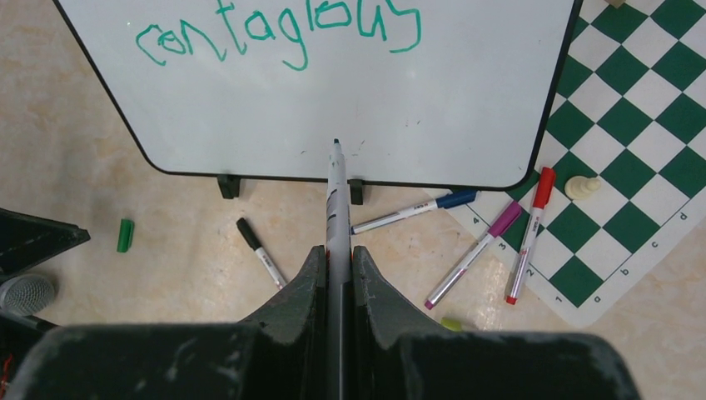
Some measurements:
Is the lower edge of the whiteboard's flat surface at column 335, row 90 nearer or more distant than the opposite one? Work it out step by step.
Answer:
Normal (right, down, forward): [-0.20, 0.68, -0.71]
Result: More distant.
